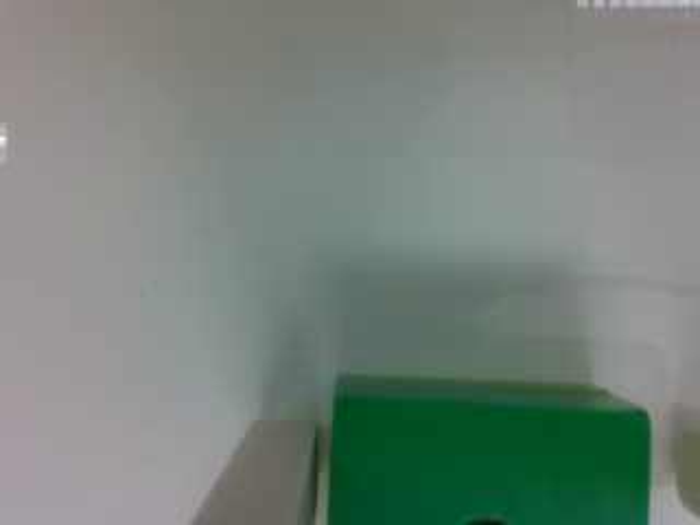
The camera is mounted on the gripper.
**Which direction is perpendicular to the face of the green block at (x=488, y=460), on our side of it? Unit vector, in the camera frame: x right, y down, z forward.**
(0.00, -0.06, -1.00)

